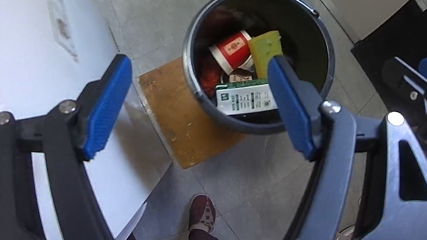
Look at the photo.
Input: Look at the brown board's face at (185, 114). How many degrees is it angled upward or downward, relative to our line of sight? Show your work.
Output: Normal (right, down, forward): [0.12, -0.04, -0.99]
Result: Upward by 4°
